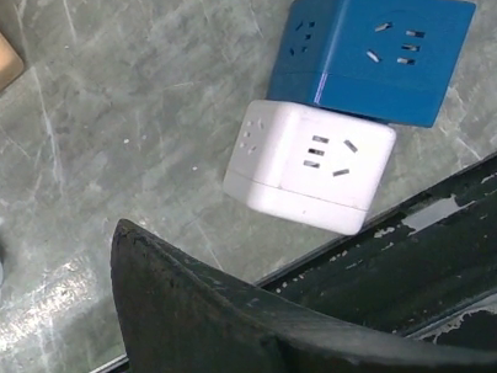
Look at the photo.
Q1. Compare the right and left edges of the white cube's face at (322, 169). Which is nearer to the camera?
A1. The left edge

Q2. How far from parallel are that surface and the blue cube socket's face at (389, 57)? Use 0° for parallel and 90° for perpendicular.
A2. 2 degrees

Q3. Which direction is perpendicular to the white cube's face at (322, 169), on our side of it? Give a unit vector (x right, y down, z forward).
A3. (0.31, 0.16, -0.94)

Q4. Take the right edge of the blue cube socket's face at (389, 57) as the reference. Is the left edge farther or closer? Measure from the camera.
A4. Closer

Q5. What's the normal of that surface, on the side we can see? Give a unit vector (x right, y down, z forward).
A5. (0.32, 0.18, -0.93)

